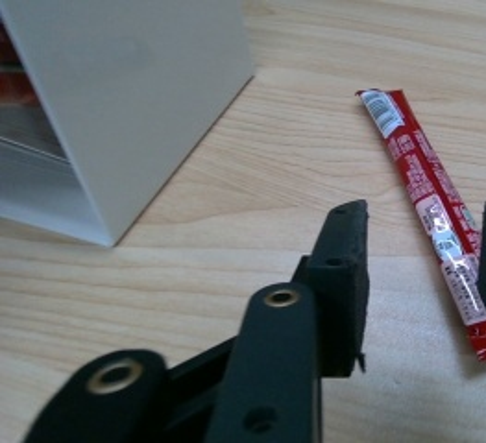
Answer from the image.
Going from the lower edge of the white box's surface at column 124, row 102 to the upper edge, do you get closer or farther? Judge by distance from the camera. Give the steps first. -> Normal (right, down, forward): (0.87, 0.22, -0.44)
Result: closer
